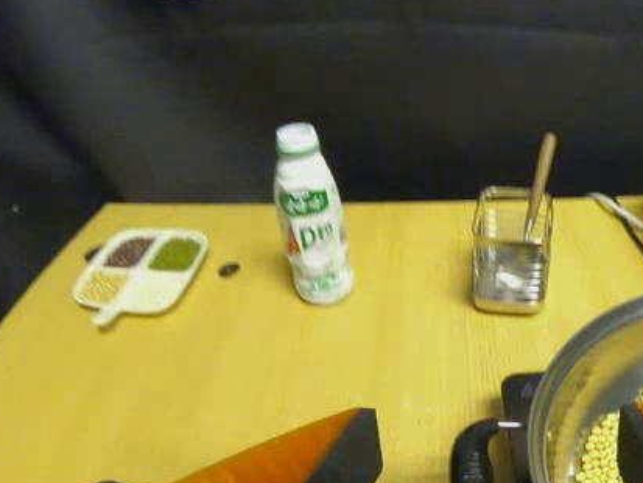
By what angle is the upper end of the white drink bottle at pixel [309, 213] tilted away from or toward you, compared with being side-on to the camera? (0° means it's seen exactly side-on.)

toward by 22°

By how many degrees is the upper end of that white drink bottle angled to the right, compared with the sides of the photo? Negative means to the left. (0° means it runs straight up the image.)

-10

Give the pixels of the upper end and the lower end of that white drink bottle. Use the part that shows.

[295, 122] and [328, 303]

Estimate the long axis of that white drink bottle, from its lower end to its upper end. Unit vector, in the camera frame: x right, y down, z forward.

[-0.15, -0.90, -0.42]

